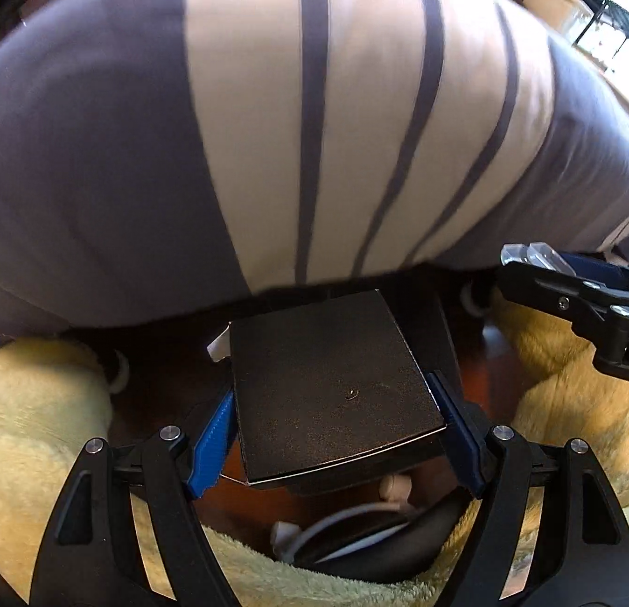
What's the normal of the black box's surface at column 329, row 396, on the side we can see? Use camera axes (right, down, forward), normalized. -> x=-0.10, y=-0.65, z=-0.75
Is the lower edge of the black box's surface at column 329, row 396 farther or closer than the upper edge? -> Closer
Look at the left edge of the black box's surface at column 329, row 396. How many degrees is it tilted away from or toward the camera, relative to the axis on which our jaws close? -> Away by 3°
